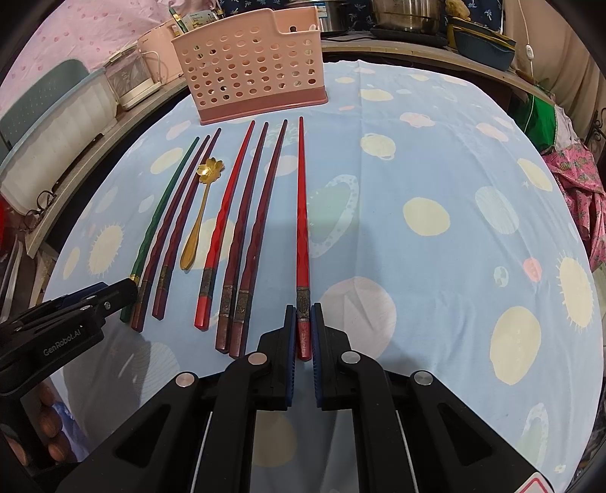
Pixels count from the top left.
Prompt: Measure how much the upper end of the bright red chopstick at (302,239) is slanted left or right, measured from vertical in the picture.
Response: left by 1°

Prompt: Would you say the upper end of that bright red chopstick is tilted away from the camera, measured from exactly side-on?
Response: yes

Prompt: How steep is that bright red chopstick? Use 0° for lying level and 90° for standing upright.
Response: 0°

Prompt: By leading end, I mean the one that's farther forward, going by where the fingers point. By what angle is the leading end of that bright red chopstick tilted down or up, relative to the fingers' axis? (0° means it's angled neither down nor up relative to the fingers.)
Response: up by 44°

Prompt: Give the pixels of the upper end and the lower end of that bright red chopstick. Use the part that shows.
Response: (301,116) and (303,361)

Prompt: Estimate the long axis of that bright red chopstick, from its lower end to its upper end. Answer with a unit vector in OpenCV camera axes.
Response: [-0.01, -0.84, 0.55]

